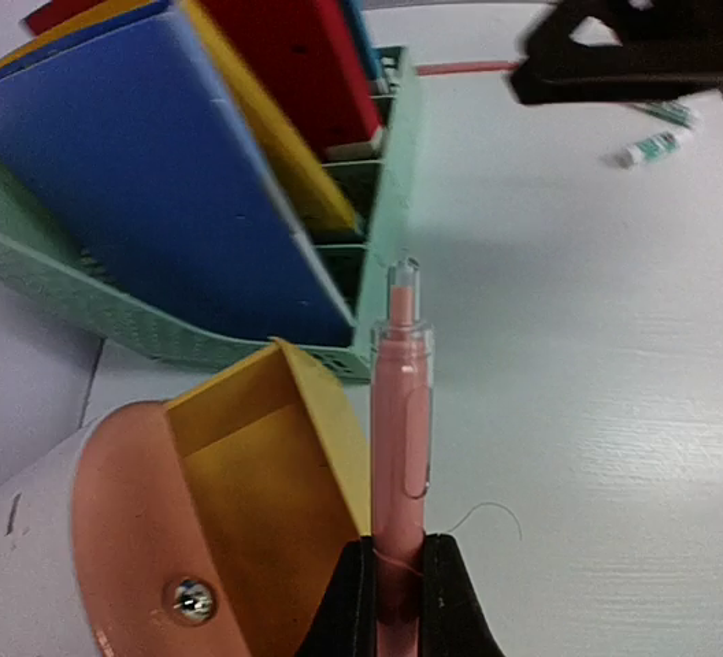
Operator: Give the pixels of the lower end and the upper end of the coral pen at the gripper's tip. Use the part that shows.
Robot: (393, 656) and (406, 259)
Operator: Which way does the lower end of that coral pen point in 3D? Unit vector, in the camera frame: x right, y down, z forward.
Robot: x=-0.02, y=1.00, z=0.07
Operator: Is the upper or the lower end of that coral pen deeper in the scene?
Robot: lower
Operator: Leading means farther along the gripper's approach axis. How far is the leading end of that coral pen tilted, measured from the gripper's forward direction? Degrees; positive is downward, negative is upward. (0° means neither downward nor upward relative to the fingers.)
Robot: -68
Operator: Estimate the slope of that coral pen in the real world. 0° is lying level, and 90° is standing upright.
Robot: 23 degrees
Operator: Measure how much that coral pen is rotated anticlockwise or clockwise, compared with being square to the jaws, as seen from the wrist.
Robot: clockwise by 2 degrees
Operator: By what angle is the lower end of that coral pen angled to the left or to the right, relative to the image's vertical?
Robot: left by 2 degrees
